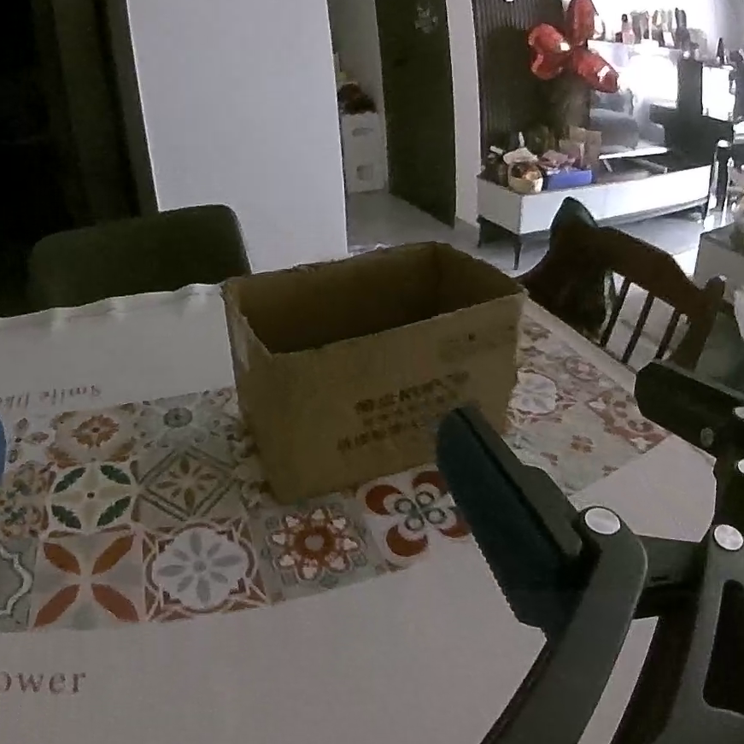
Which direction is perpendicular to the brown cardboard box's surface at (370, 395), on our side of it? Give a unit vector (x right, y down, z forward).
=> (0.42, 0.52, -0.74)
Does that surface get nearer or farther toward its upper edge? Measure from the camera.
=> nearer
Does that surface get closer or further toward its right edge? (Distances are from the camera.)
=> further
